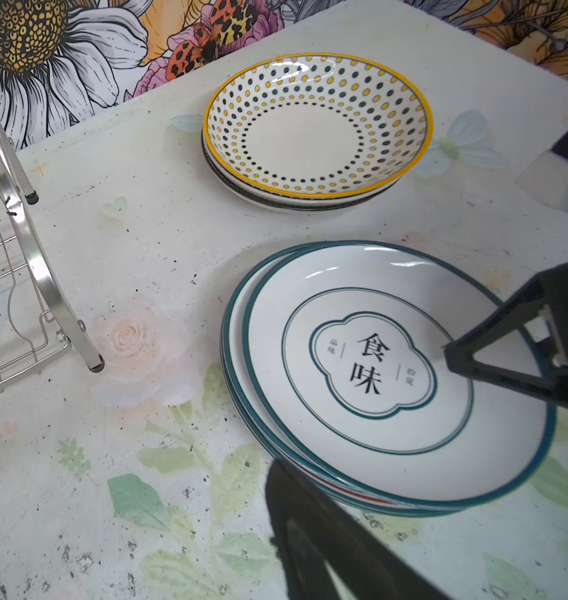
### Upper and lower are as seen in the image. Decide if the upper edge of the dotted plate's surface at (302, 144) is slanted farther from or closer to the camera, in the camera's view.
Farther from the camera.

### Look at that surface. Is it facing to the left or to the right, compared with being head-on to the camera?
To the right.

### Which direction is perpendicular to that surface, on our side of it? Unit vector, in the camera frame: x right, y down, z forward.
(0.24, -0.45, -0.86)

